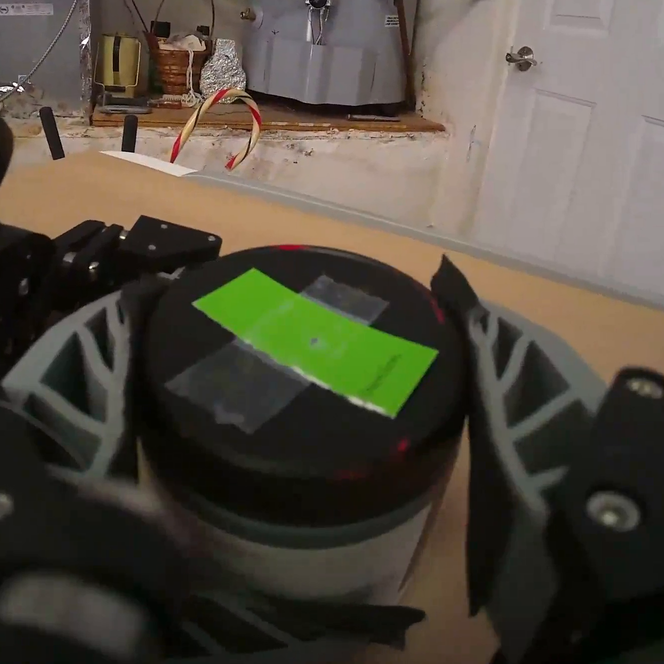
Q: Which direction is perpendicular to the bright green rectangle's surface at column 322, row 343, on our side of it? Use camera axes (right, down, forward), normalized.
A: x=0.06, y=-0.70, z=-0.72
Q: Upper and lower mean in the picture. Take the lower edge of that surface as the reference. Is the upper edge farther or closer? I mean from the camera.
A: farther
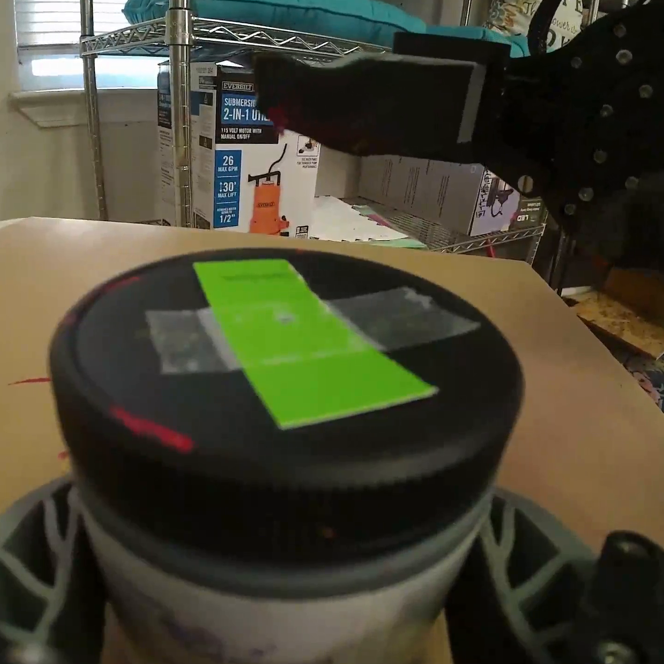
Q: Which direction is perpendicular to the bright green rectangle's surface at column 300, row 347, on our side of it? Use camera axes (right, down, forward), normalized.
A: x=0.13, y=-0.85, z=-0.50
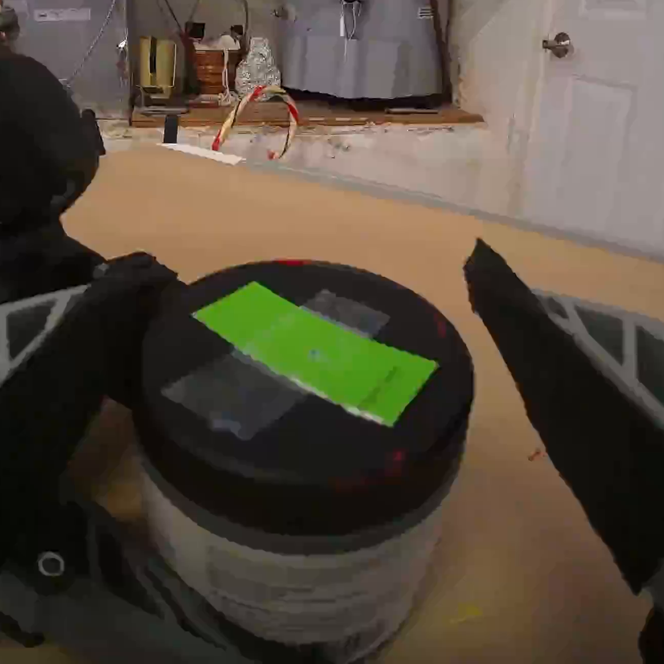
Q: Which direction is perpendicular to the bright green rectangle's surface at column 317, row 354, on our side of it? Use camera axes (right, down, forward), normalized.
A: x=0.09, y=-0.75, z=-0.66
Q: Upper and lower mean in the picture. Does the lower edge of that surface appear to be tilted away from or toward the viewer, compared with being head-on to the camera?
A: toward
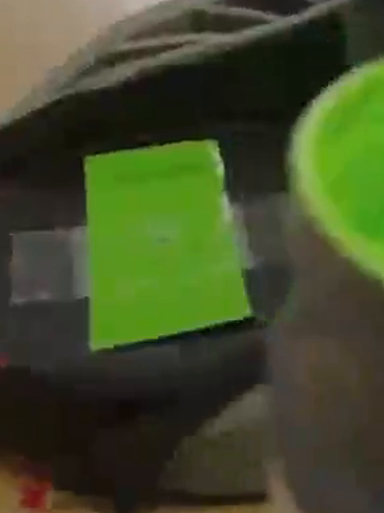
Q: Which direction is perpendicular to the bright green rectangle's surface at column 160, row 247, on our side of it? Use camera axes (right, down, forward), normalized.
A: x=-0.15, y=-0.84, z=-0.53
